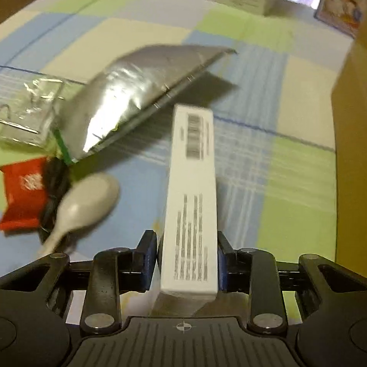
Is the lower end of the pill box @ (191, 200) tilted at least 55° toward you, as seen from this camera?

No

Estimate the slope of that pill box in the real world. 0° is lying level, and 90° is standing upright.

2°

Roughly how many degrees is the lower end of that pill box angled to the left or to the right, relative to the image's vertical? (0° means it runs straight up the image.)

Left by 1°

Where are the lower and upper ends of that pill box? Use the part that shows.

(189, 295) and (192, 105)

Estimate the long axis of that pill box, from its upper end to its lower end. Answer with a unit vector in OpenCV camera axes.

[-0.03, 0.81, -0.59]

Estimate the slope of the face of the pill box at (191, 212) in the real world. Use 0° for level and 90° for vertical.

2°

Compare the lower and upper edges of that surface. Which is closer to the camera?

Lower

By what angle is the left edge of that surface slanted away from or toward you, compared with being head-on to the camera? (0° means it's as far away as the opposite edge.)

Toward by 6°

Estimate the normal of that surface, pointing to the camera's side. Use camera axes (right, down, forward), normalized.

[0.06, -0.58, -0.81]

